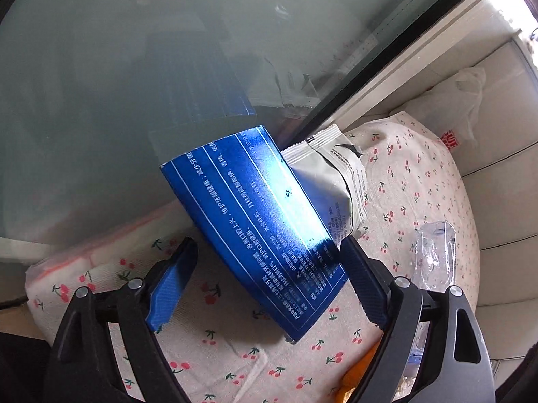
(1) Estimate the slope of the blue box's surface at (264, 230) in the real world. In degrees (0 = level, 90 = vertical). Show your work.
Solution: Normal (right, down, forward): x=0.48, y=-0.08, z=-0.87
Up: x=0.37, y=-0.19, z=-0.91
Result: 9°
